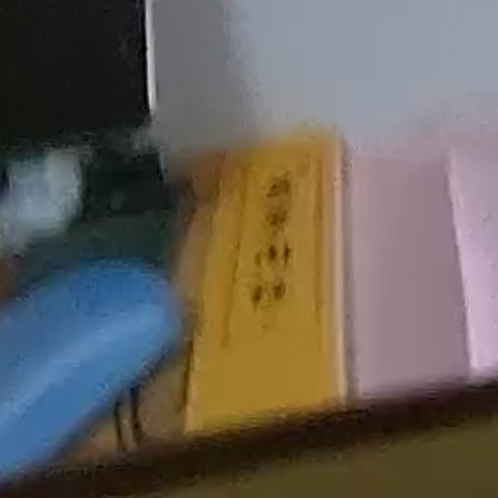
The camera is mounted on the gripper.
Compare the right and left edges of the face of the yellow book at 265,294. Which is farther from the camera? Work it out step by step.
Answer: Normal (right, down, forward): x=-0.18, y=-0.86, z=-0.48
Result: the left edge
